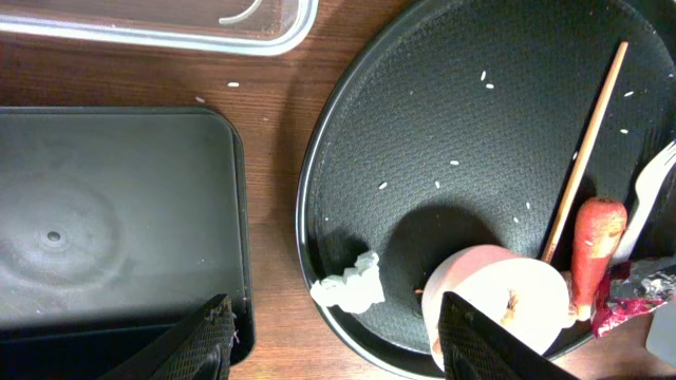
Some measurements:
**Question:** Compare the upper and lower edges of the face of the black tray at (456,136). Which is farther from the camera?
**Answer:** lower

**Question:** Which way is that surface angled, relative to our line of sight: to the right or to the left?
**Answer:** right

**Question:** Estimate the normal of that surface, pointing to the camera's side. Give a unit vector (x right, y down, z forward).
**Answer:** (0.17, 0.34, -0.93)

